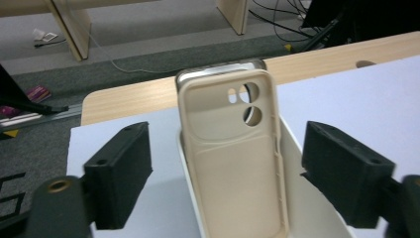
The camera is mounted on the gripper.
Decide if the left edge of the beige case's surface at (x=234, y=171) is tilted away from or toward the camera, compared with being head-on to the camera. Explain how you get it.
Normal (right, down, forward): [0.22, 0.15, -0.96]
Result: Toward
